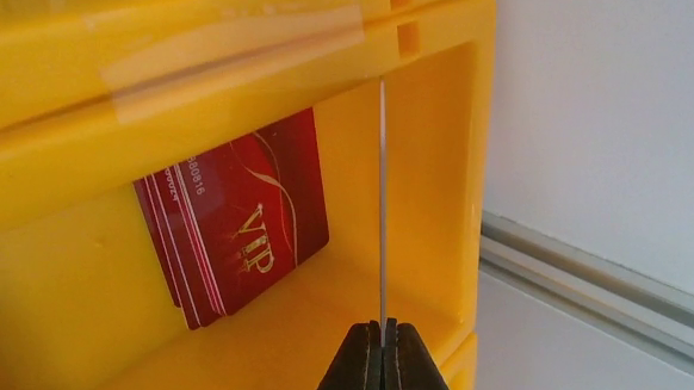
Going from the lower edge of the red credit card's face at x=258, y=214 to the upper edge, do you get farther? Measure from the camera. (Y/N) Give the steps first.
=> Normal (right, down, forward): (0.72, 0.33, -0.61)
Result: N
